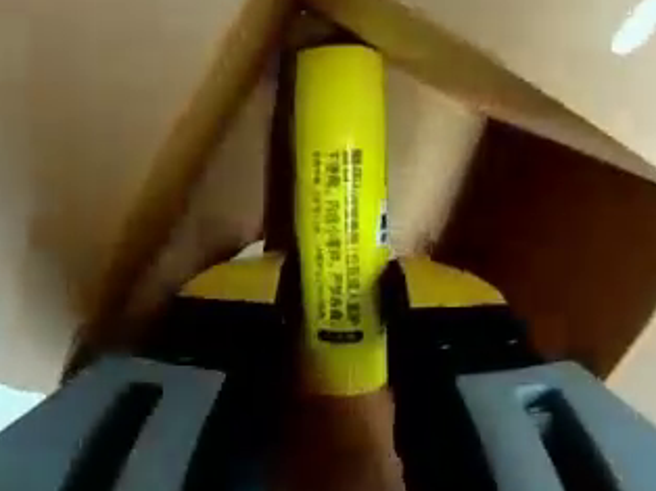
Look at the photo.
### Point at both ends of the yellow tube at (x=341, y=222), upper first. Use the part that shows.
(x=337, y=46) and (x=345, y=395)

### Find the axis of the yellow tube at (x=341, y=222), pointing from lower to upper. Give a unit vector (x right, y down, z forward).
(-0.02, -0.96, -0.27)

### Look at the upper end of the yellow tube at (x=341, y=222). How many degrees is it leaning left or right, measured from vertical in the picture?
Left by 1 deg.

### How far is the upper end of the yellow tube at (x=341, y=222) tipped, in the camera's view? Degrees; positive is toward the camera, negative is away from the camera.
15

